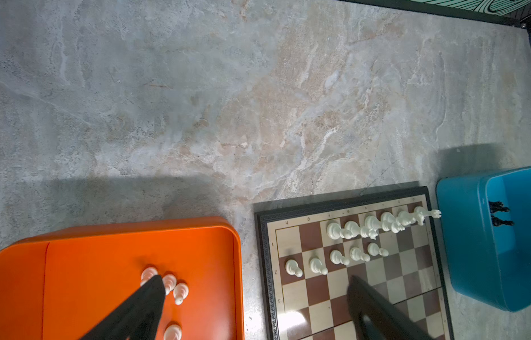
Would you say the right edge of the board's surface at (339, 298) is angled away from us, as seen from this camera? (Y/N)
Y

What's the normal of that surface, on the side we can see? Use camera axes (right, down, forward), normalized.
x=0.31, y=-0.13, z=-0.94

